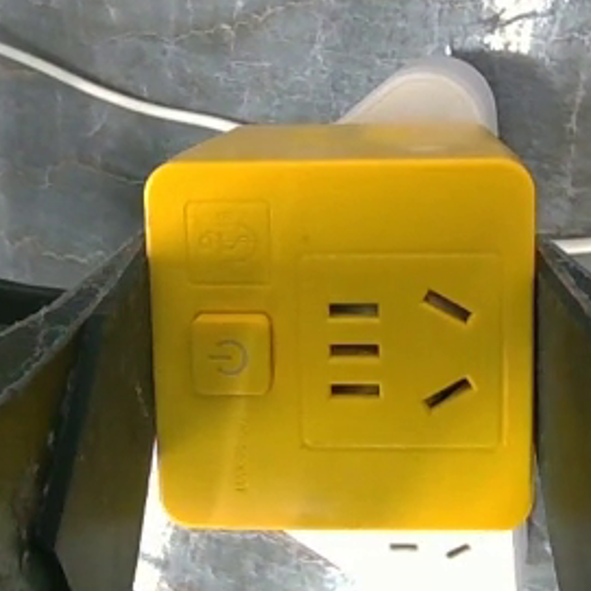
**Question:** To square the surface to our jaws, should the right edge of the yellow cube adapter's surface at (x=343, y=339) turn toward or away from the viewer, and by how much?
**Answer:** turn it away from the viewer by 4 degrees

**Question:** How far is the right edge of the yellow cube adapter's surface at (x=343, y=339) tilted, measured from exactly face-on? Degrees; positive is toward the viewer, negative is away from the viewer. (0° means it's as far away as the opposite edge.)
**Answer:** 5

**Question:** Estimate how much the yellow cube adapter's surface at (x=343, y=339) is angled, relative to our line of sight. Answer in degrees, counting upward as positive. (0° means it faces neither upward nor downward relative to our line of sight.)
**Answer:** -16

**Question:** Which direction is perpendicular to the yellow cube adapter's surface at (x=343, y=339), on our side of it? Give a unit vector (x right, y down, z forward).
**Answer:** x=-0.14, y=0.22, z=-0.96

